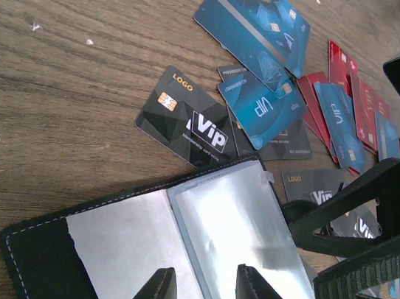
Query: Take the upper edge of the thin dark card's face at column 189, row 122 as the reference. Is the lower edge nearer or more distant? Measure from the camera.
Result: Nearer.
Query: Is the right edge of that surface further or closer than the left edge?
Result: Further.
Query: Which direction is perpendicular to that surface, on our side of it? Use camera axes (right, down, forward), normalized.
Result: [0.54, -0.32, -0.78]
